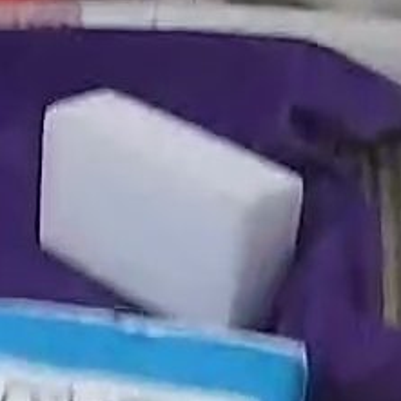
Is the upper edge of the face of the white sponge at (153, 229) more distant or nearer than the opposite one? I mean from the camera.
nearer

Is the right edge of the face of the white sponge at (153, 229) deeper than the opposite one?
no

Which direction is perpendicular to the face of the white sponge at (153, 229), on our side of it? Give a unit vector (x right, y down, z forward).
[-0.62, 0.26, -0.74]

